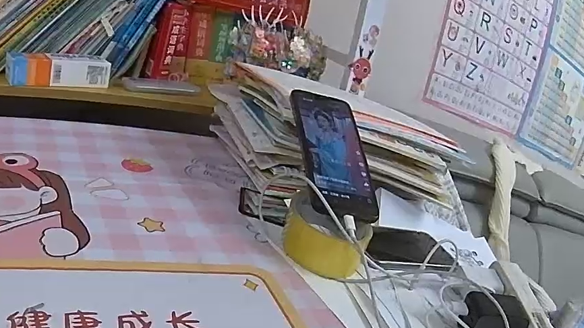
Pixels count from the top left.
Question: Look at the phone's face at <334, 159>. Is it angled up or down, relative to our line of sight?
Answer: Up.

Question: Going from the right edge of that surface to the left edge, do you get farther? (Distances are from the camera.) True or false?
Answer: False.

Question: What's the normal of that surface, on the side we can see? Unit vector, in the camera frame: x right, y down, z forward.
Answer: (0.37, -0.61, -0.70)

